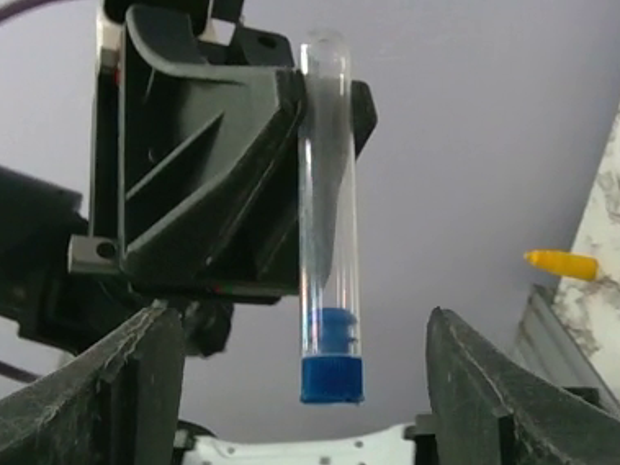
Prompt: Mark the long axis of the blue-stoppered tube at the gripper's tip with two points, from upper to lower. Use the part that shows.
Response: (325,31) and (331,403)

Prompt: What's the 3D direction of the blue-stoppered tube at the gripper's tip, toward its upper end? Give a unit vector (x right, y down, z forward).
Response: (-0.01, -0.95, 0.31)

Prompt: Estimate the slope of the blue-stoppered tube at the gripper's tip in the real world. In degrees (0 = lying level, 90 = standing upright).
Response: 11°.

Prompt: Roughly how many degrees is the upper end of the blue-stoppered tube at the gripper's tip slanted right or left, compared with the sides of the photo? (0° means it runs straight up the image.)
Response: Left by 1°.

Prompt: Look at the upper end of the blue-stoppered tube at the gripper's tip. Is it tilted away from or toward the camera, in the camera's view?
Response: Away from the camera.

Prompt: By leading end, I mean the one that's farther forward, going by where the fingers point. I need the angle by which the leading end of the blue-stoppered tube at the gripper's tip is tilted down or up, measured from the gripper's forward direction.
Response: Up by 22°.

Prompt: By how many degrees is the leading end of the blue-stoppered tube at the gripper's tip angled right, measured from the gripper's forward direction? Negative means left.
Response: -1

